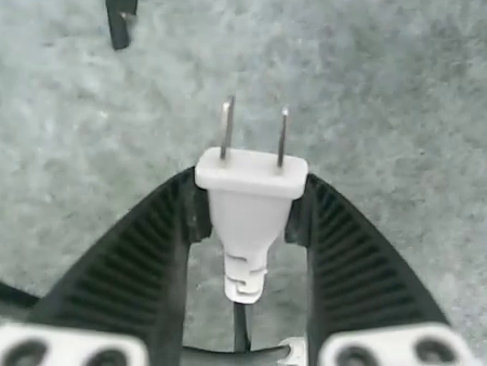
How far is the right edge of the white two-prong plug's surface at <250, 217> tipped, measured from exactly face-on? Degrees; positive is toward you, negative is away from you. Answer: 7
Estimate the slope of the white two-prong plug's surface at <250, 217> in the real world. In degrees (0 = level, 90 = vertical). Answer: 9°
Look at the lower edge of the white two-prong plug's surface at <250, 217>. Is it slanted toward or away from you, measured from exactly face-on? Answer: away from me
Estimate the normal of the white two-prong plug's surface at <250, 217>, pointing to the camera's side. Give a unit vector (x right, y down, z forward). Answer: [-0.11, 0.53, -0.84]
